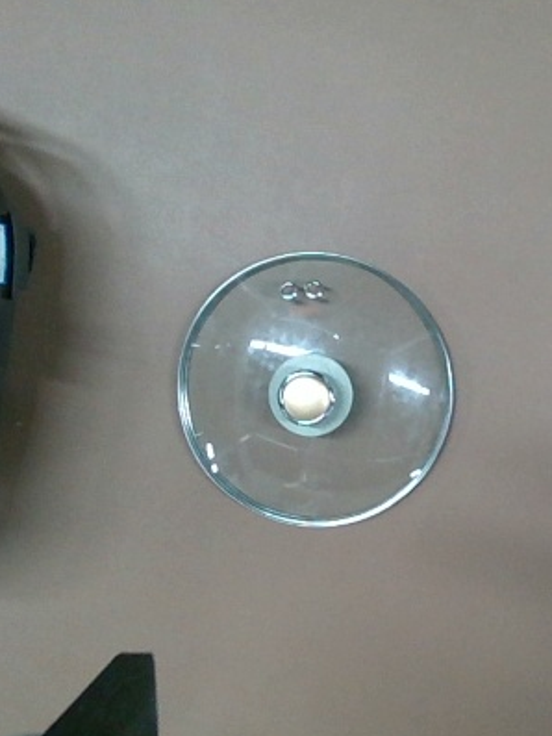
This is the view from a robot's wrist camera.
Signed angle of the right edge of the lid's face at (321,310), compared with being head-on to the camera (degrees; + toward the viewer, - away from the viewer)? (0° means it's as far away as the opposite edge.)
6
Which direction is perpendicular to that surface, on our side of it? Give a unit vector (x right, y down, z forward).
[-0.16, 0.06, -0.99]
